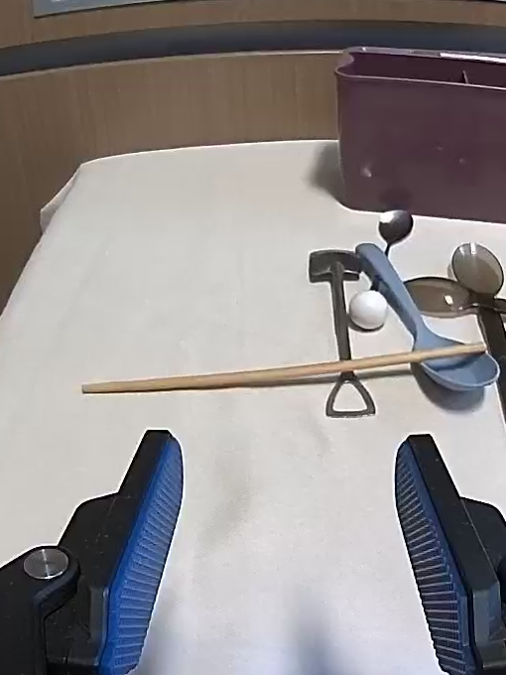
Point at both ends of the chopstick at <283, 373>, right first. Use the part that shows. <485, 349> and <81, 391>
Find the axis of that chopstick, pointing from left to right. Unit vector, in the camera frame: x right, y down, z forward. (0.99, -0.10, -0.06)
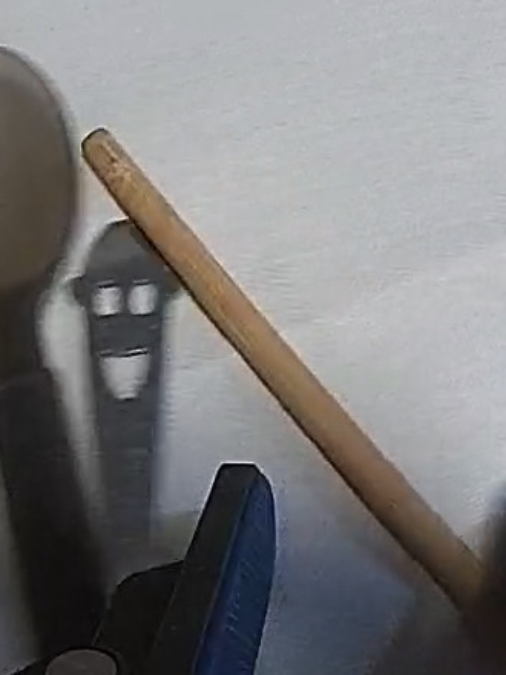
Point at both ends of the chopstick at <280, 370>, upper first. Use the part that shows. <87, 134> and <482, 599>
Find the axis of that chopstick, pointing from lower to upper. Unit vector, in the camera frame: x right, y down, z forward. (-0.59, -0.70, 0.39)
